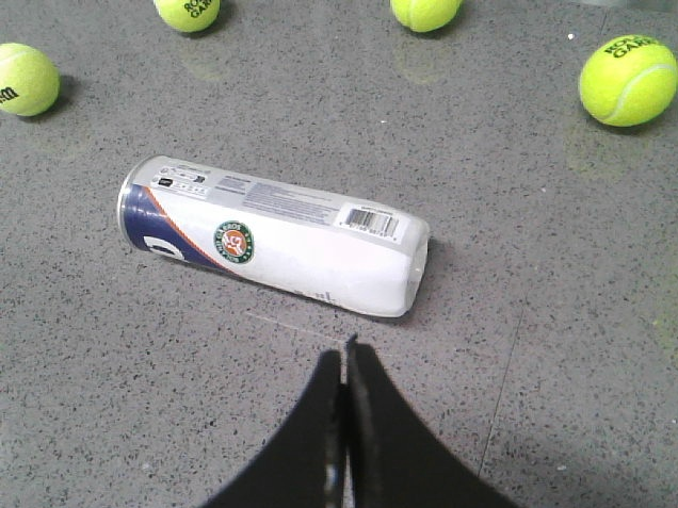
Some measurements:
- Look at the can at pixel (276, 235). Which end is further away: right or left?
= The left end.
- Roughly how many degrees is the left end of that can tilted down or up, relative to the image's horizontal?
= 16 degrees up.
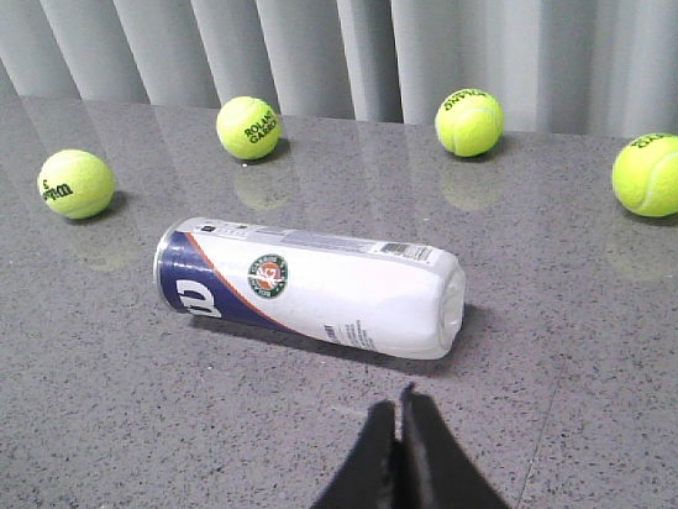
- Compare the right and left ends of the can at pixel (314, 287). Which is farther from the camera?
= The left end.
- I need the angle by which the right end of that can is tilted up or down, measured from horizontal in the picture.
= 10 degrees down.
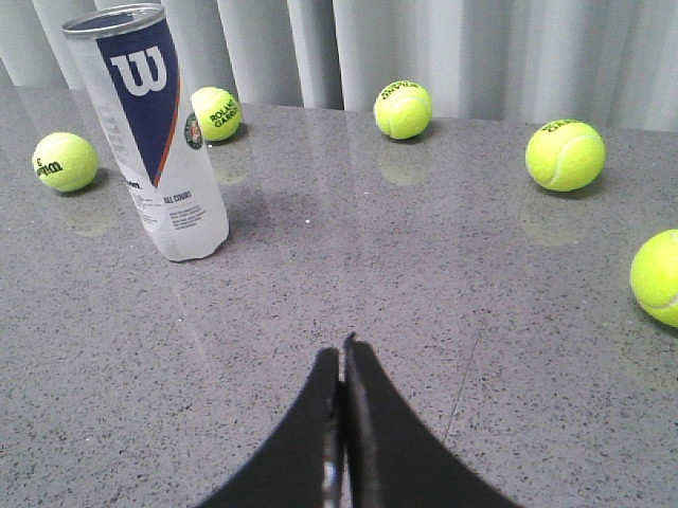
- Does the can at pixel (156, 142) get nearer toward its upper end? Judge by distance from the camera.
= Yep.
